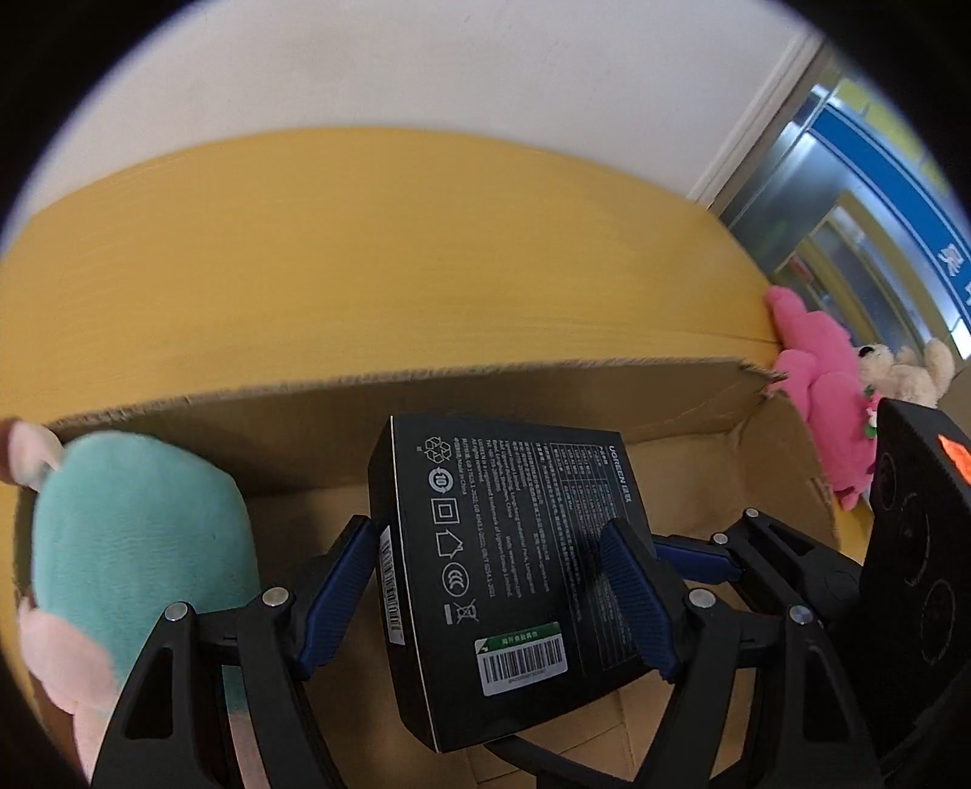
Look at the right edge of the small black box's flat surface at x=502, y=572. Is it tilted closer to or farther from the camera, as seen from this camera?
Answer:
farther
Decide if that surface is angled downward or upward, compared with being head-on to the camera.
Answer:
up
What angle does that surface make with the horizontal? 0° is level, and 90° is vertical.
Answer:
10°
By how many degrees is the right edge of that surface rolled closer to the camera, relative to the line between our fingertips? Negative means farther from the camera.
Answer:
-24
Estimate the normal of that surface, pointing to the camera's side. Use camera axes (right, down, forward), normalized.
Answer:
[0.42, -0.52, -0.74]
